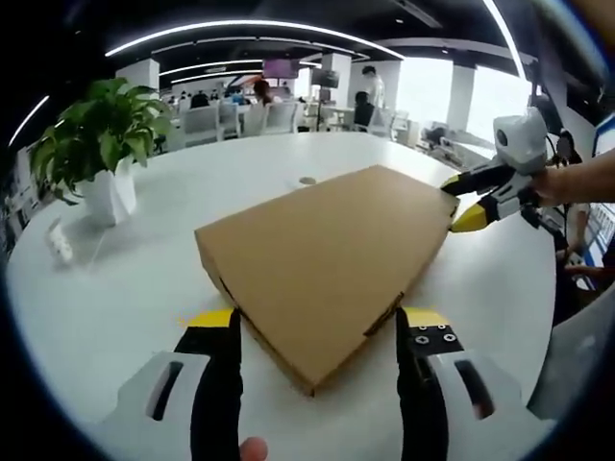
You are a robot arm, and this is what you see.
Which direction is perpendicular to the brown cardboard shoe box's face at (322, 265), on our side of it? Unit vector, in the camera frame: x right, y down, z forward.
x=0.04, y=-0.78, z=-0.62
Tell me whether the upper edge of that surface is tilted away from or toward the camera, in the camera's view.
away
